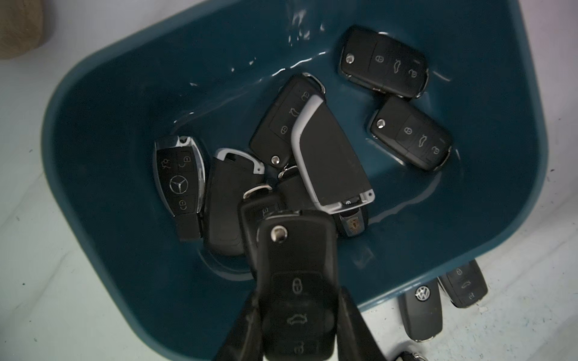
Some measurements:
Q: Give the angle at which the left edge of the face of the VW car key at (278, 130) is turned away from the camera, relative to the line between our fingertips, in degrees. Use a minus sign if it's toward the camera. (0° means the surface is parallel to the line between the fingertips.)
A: -2
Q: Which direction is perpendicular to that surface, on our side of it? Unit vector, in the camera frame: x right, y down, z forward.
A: (0.02, 0.11, -0.99)
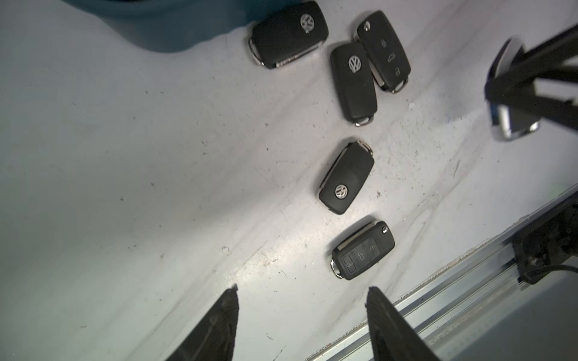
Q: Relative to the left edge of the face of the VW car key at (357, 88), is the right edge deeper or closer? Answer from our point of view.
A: deeper
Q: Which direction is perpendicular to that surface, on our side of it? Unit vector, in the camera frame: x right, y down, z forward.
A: (0.19, 0.15, -0.97)
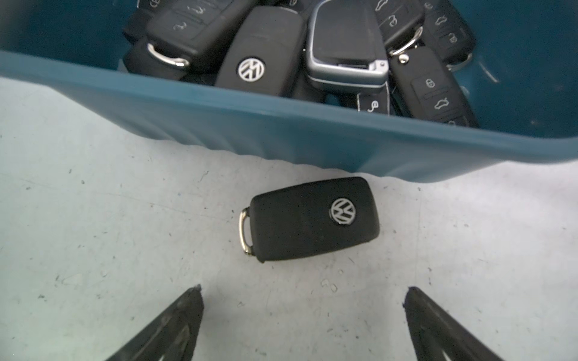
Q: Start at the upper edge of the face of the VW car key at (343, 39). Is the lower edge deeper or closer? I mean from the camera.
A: closer
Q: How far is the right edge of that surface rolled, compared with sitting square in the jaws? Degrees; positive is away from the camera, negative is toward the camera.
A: 0
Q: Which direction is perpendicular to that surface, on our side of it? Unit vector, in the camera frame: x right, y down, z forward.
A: (-0.02, -0.26, -0.96)
